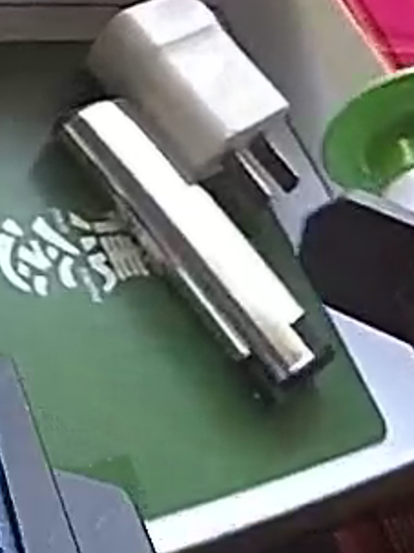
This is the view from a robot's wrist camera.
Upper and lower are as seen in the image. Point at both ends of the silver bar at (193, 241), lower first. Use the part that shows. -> (302, 379) and (81, 106)
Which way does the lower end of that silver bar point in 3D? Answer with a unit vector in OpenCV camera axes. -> [0.63, 0.77, -0.15]
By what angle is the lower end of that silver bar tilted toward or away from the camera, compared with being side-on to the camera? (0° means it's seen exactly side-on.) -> toward by 11 degrees
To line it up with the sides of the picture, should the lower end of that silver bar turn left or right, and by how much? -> turn it left by 39 degrees
